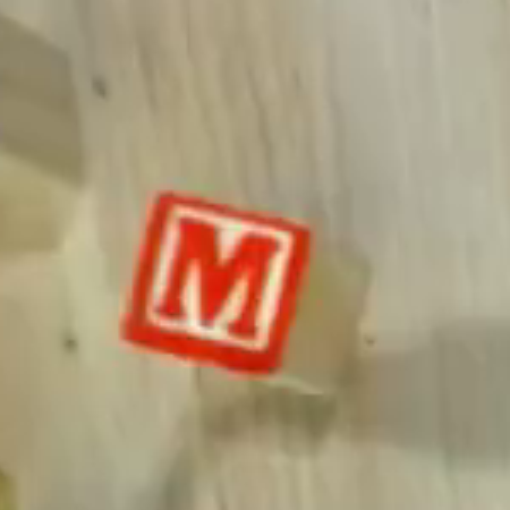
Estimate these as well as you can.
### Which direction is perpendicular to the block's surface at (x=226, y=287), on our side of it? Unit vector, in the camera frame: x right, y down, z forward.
[-0.41, -0.21, -0.89]

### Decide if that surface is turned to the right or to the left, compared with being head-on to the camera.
to the left

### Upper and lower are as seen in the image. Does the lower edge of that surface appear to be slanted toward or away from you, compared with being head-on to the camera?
toward me

